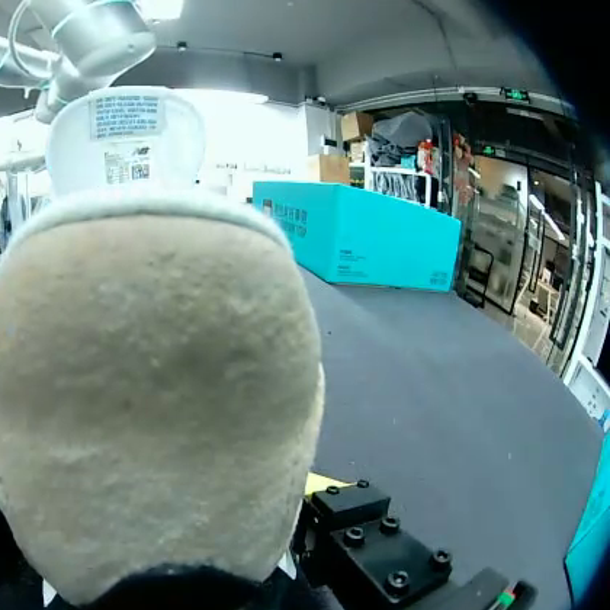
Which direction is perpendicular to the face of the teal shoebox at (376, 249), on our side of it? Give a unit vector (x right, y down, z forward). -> x=0.42, y=0.39, z=-0.82
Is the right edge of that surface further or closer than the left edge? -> further
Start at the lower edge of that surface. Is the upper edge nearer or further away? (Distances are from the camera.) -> nearer
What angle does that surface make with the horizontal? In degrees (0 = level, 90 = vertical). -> 89°
